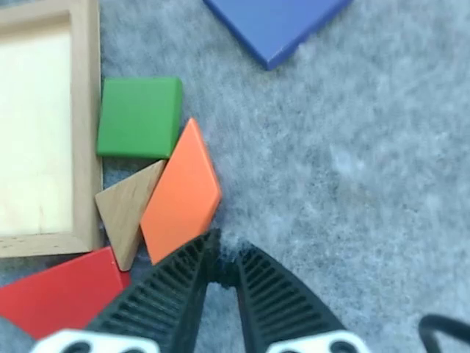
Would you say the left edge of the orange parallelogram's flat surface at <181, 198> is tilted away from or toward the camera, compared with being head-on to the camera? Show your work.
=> Normal (right, down, forward): [-0.23, -0.16, -0.96]
Result: Away from the camera
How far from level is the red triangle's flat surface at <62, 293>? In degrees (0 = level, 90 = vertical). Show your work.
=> Normal (right, down, forward): [-0.19, -0.08, -0.98]
Up: [-0.19, -0.14, -0.97]
Result: 4 degrees
